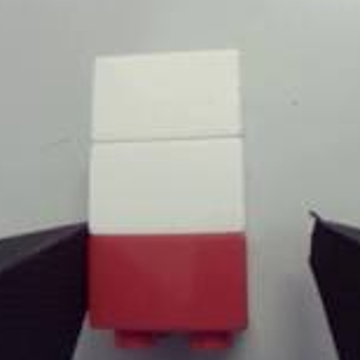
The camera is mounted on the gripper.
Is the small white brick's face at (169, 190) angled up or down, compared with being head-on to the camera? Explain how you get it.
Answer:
Normal (right, down, forward): x=-0.10, y=-0.17, z=-0.98
Result: up
